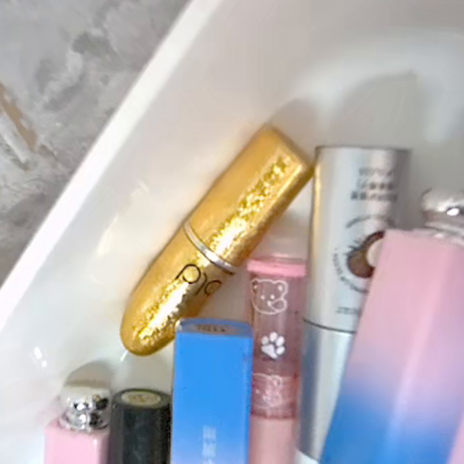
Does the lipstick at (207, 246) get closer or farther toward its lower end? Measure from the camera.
Farther.

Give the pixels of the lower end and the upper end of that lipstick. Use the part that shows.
(123, 344) and (294, 144)

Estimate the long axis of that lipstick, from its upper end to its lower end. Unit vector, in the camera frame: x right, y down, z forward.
[-0.65, 0.70, 0.29]

